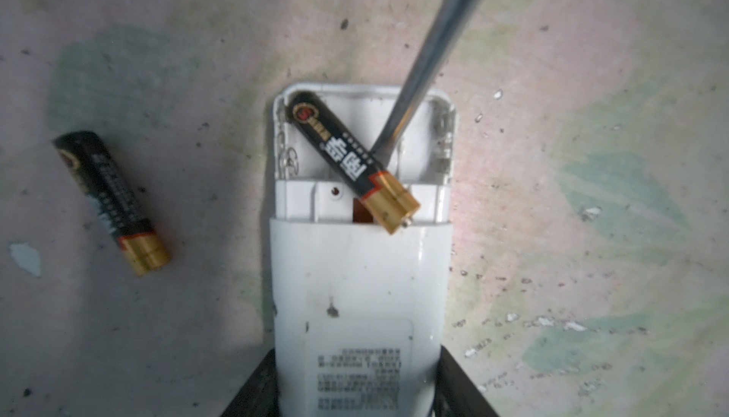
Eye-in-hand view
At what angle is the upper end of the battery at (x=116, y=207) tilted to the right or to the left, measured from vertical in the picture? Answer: 31 degrees left.
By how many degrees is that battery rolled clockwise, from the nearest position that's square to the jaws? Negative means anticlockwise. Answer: -27
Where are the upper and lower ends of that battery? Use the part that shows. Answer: (x=71, y=132) and (x=153, y=270)
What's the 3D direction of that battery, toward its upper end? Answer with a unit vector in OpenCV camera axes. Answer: [-0.43, -0.89, -0.15]
